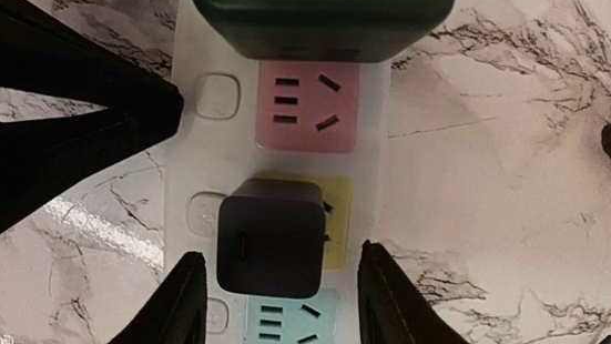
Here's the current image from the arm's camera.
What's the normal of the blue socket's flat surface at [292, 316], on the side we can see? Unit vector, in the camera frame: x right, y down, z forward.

[0.01, 0.15, -0.99]

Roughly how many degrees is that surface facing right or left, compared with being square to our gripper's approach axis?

5° left

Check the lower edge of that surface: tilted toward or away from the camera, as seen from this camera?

Away

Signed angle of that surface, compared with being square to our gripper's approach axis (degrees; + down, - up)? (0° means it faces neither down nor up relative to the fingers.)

-32

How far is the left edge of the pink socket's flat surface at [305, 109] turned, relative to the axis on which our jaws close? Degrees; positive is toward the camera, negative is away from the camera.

-4

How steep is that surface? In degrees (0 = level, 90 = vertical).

1°

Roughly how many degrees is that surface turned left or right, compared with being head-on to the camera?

1° right

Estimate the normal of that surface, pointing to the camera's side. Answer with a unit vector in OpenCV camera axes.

[0.01, 0.15, -0.99]

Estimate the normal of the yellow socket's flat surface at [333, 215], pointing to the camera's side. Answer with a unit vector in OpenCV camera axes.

[0.01, 0.15, -0.99]

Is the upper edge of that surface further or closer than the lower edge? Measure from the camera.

Closer

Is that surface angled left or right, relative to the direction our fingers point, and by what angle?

5° left

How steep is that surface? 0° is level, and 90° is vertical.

0°

